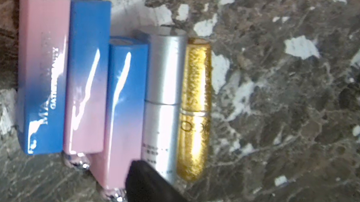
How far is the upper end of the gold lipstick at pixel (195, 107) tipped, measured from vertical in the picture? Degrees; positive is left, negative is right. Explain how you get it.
Ends: upper (199, 38); lower (191, 182)
Result: -3
